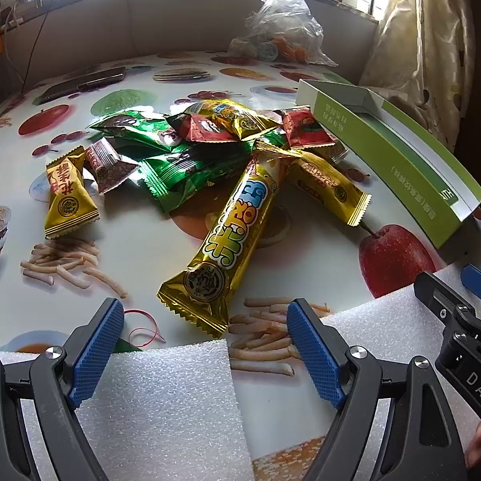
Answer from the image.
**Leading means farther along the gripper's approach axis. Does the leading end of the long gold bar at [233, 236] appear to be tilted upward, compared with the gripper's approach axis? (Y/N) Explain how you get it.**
Ends: upper [276, 147]; lower [187, 324]
Axis, lower to upper (right, down, forward): (0.39, -0.81, 0.43)
Fingers: (-0.16, -0.28, 0.95)
Result: Y

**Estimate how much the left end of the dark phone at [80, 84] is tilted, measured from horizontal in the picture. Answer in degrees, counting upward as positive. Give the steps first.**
Ends: left [35, 99]; right [126, 73]
Result: -16

